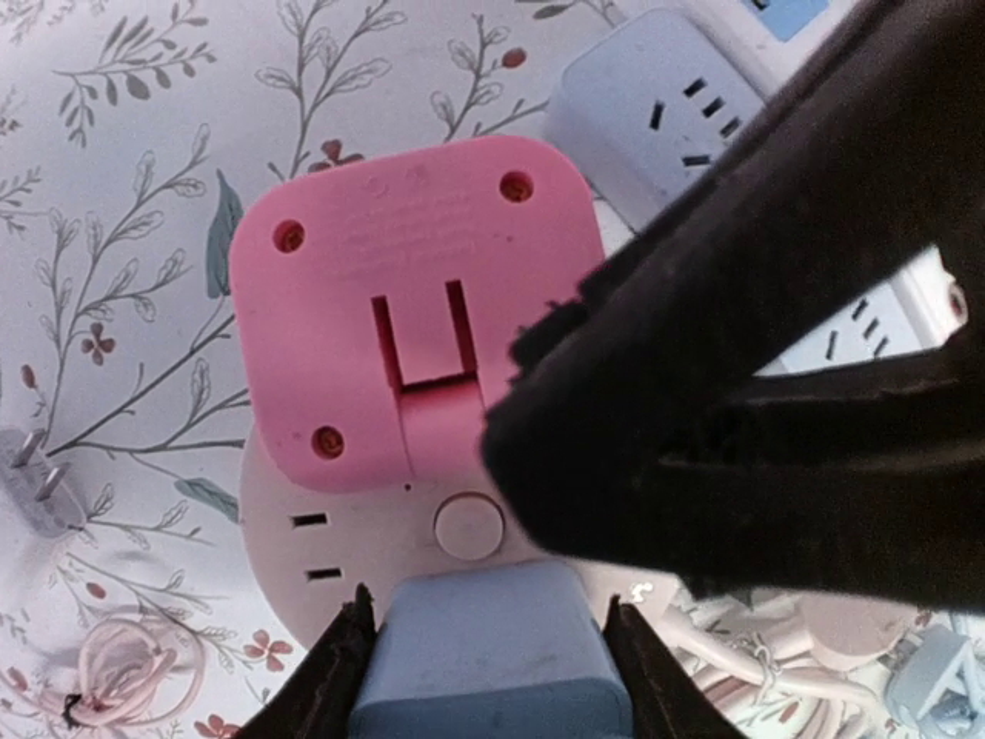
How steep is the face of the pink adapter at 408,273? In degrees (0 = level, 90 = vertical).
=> 1 degree
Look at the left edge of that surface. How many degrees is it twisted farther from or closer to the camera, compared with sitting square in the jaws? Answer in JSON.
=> {"direction": "closer", "degrees": 5}
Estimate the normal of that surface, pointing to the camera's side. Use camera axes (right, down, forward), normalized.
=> x=0.09, y=0.07, z=-0.99
